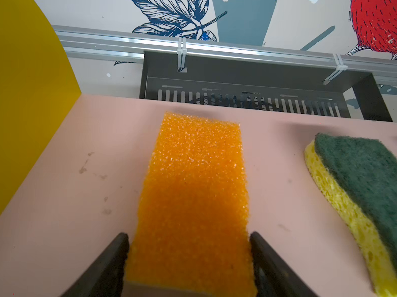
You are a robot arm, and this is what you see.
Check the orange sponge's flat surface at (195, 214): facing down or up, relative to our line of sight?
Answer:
up
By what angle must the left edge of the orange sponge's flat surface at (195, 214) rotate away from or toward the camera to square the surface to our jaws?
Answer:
turn it away from the camera by 5 degrees
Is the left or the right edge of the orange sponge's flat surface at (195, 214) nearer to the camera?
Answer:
the left edge
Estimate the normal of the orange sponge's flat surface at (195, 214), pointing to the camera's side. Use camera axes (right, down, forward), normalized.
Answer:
[0.15, -0.66, -0.74]
